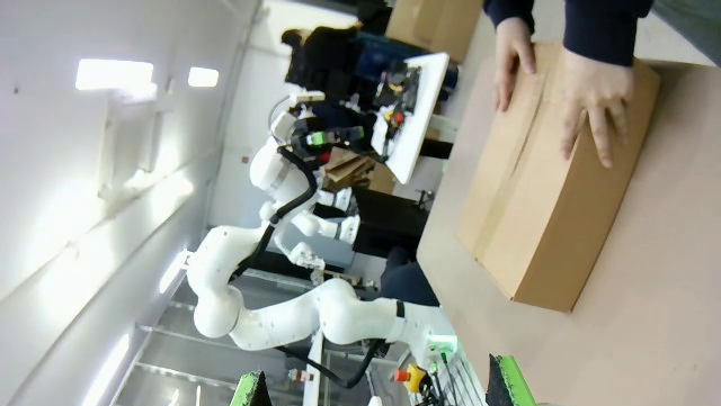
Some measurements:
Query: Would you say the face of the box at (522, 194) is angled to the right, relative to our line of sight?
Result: No.
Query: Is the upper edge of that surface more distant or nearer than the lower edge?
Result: More distant.
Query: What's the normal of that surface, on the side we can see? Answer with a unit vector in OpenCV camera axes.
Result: [-0.95, -0.25, -0.18]
